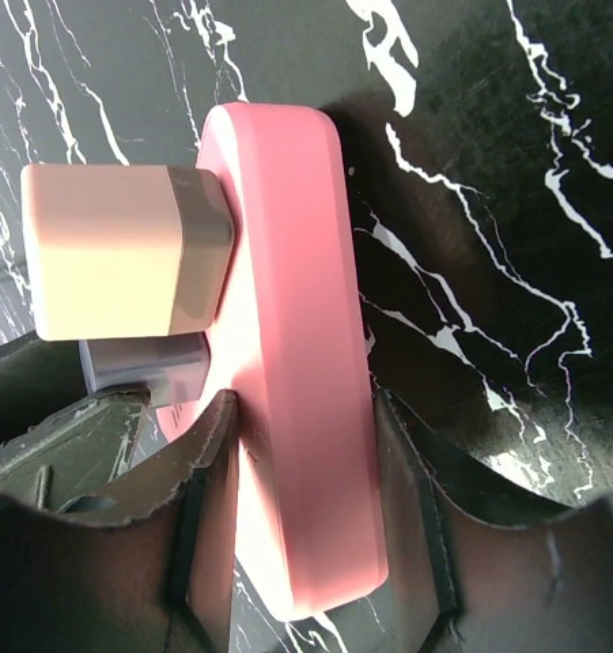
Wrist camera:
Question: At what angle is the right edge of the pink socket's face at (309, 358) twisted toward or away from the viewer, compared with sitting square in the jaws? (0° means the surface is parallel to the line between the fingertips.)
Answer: 16° away

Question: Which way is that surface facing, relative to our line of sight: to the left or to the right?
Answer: right

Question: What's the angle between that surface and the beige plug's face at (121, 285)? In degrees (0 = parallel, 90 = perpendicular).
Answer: 50°

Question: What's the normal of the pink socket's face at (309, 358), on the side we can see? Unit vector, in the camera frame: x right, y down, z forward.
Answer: x=0.24, y=-0.01, z=-0.97

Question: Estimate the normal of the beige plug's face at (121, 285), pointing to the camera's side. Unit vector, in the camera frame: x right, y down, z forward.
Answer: x=0.31, y=0.74, z=-0.59

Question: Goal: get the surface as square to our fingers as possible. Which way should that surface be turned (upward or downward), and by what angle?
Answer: turn it 3° up

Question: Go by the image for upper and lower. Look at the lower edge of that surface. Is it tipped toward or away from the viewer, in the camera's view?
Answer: away

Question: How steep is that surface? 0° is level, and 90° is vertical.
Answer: 67°

